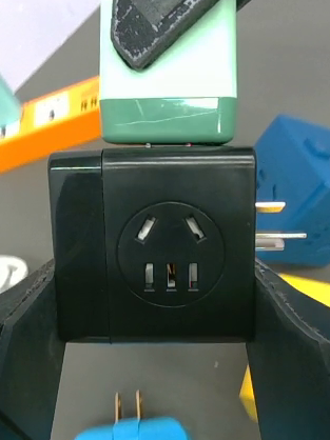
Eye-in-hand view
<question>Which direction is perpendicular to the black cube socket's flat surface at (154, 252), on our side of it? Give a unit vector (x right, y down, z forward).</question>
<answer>(-0.01, 0.14, -0.99)</answer>
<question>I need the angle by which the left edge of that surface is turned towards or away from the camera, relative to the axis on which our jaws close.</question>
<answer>1 degree away from the camera</answer>
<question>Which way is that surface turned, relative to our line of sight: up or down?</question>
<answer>down</answer>
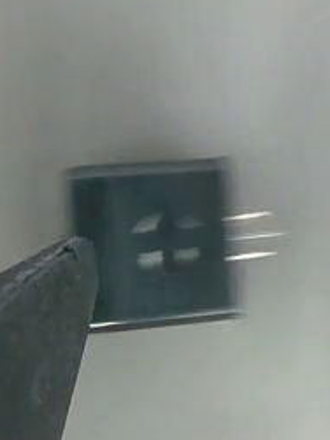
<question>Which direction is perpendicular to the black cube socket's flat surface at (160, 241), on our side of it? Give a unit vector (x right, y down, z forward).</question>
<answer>(0.05, -0.07, -1.00)</answer>
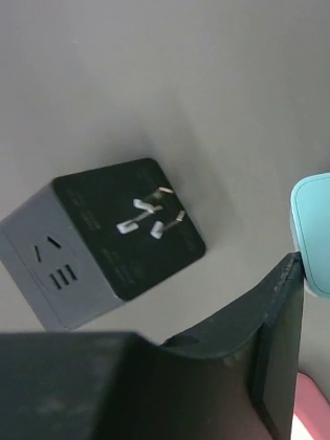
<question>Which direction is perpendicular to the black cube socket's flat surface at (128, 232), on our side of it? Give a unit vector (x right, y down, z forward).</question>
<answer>(0.55, -0.35, -0.76)</answer>
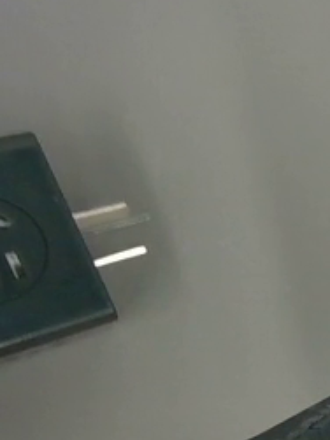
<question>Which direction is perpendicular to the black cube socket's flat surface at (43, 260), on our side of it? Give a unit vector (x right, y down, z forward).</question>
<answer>(0.10, -0.19, -0.98)</answer>
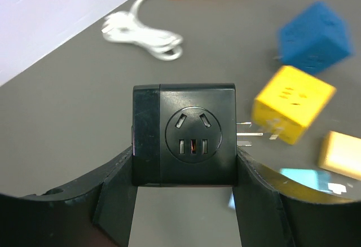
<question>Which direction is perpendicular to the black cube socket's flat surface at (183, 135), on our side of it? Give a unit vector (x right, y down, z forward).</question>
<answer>(-0.06, -0.05, -1.00)</answer>
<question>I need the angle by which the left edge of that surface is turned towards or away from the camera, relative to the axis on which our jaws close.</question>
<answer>2 degrees away from the camera</answer>
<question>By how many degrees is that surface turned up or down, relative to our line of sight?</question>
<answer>0 degrees</answer>
